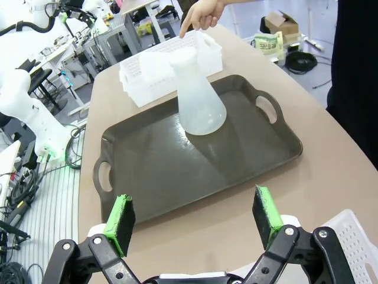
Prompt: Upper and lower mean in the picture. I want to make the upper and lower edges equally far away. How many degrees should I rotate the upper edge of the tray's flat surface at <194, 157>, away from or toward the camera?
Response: Turn it 35 degrees toward the camera

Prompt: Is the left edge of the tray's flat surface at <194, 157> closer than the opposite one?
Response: No

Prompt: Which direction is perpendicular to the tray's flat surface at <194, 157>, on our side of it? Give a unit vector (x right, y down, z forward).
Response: (-0.29, -0.61, -0.74)

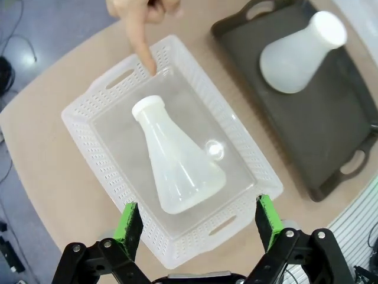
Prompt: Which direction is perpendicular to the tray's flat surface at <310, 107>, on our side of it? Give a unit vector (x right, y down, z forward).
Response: (0.06, -0.05, -1.00)

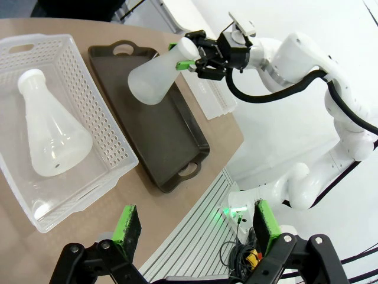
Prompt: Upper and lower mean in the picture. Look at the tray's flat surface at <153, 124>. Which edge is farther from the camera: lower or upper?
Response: Upper

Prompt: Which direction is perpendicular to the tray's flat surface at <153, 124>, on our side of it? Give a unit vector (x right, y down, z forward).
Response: (0.76, -0.36, -0.54)

